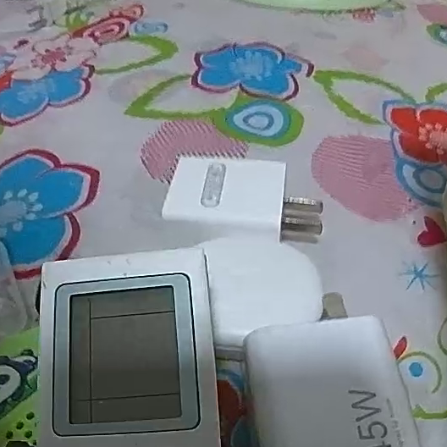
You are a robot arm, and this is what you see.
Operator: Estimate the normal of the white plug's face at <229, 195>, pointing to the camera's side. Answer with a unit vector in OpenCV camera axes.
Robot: (-0.06, -0.70, -0.71)
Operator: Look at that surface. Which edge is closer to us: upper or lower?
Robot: Lower
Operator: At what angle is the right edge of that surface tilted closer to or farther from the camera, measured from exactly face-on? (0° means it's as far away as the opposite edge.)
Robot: Closer by 4°
